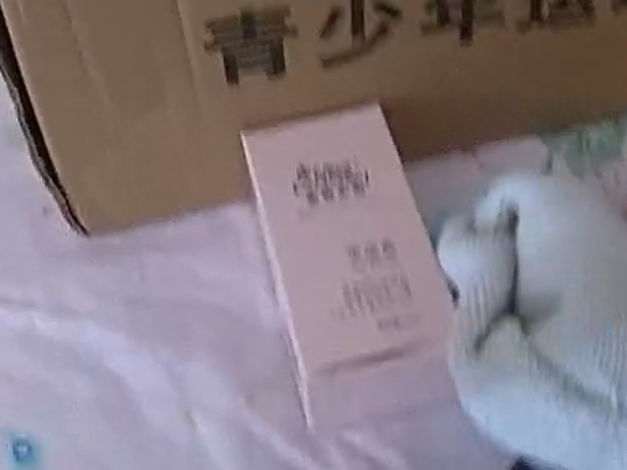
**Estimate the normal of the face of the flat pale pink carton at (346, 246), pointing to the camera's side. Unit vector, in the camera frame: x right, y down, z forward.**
x=-0.05, y=-0.63, z=-0.77

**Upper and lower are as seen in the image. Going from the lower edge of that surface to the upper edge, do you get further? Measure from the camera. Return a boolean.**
True

